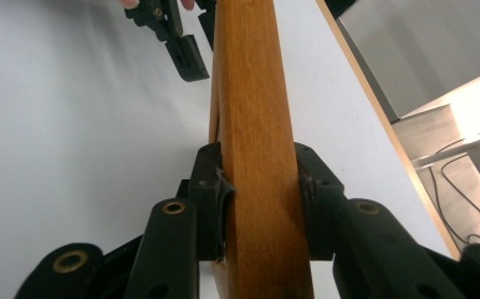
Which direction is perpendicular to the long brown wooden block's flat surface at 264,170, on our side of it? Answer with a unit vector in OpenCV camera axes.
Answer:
(0.19, -0.32, -0.93)
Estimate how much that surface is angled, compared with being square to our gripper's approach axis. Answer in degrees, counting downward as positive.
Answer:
-37
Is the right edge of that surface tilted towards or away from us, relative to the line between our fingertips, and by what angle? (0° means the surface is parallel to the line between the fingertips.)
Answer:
9° away.
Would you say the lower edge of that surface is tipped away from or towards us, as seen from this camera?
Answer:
Towards.
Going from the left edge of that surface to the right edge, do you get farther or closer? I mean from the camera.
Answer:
Farther.
